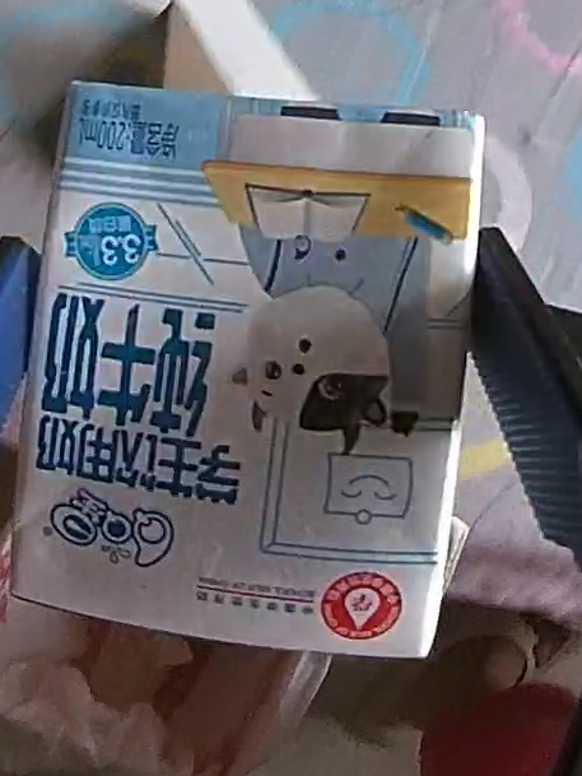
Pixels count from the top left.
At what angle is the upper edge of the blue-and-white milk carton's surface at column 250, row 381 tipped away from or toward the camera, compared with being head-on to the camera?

toward by 6 degrees

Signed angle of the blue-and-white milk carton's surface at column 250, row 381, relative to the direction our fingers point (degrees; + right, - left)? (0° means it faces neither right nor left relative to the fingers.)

-6

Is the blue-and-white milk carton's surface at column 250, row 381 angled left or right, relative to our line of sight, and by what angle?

left by 5 degrees

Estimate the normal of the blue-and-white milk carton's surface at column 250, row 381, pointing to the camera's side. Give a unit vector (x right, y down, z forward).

x=-0.04, y=0.12, z=-0.99

